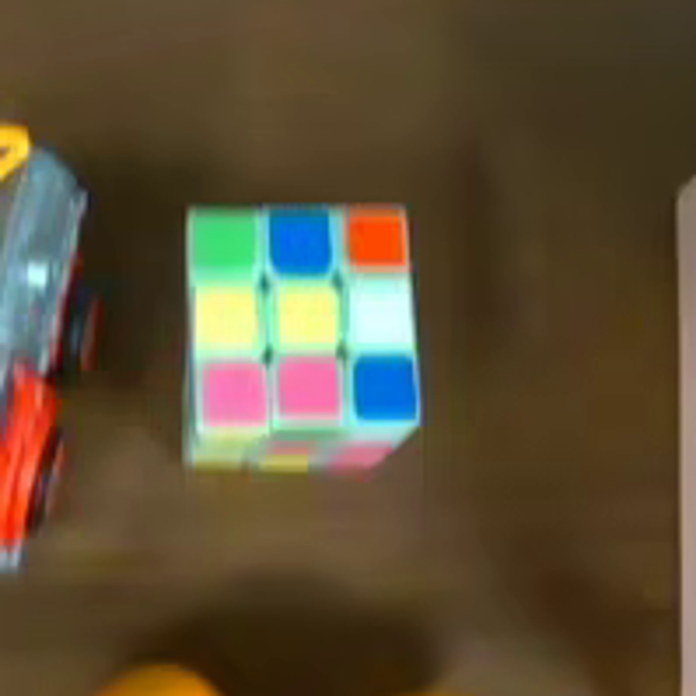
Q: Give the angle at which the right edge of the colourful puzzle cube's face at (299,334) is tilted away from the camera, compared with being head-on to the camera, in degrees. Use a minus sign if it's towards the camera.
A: 7
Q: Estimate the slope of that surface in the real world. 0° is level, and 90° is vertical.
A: 1 deg
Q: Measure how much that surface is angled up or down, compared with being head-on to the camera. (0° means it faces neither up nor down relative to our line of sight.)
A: 17 deg up
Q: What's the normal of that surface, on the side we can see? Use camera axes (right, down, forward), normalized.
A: (0.15, -0.28, -0.95)
